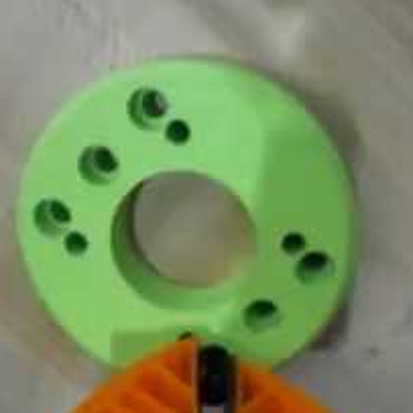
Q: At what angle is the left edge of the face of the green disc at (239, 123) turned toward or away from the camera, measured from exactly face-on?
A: away from the camera by 4°
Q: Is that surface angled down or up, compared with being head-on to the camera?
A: down
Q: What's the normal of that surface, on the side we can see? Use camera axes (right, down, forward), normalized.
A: x=-0.10, y=0.25, z=-0.96
